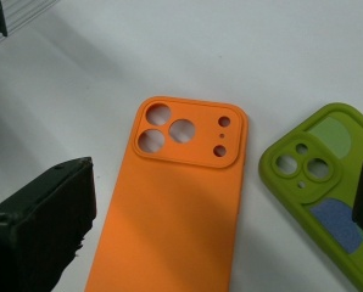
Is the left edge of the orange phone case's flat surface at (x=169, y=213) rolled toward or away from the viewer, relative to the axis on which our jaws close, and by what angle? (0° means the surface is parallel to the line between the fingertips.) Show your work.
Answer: Normal (right, down, forward): x=-0.15, y=-0.34, z=-0.93
Line between the fingertips: x=1.00, y=0.01, z=-0.05
Result: 6° away.
